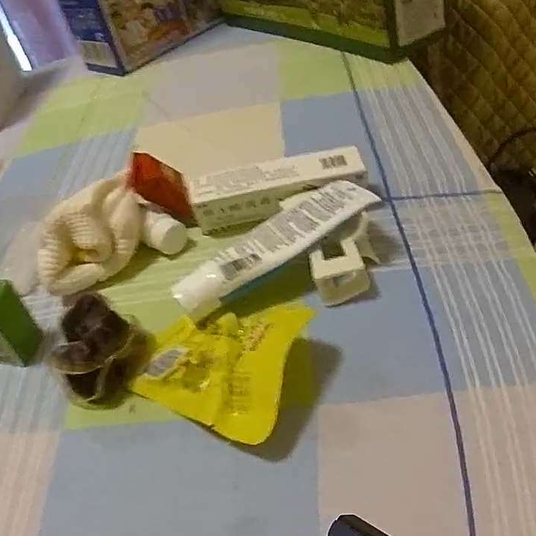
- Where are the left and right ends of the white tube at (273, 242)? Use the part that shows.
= (179, 305) and (368, 181)
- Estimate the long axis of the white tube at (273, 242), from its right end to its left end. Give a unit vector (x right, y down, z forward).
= [-0.80, 0.54, -0.25]
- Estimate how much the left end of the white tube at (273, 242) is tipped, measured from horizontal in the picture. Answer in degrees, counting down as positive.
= 33
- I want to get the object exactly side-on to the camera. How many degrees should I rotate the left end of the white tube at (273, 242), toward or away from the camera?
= turn it 17° away from the camera
